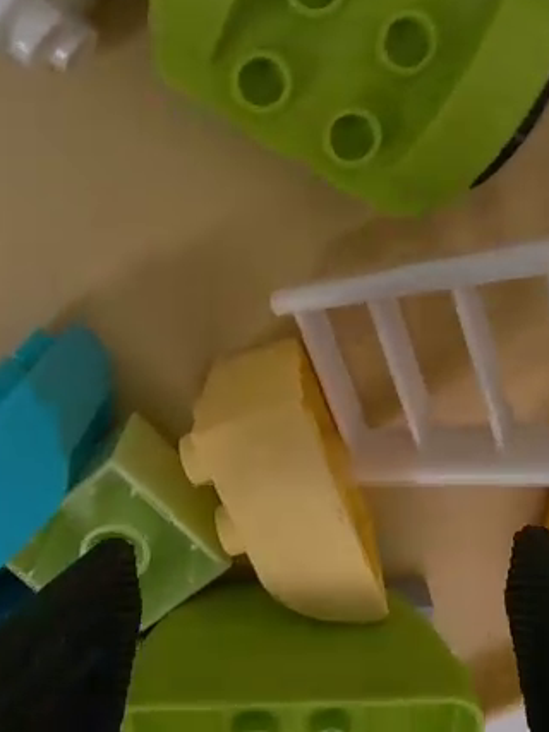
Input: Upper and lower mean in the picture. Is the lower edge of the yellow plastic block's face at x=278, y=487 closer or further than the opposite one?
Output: further
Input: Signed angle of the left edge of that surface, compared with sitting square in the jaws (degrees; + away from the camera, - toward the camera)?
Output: 3
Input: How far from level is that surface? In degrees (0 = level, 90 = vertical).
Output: 7 deg
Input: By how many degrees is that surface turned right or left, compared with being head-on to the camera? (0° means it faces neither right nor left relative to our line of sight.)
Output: 8 deg left
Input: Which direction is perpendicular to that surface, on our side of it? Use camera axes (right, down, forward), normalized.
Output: [-0.13, 0.29, -0.95]
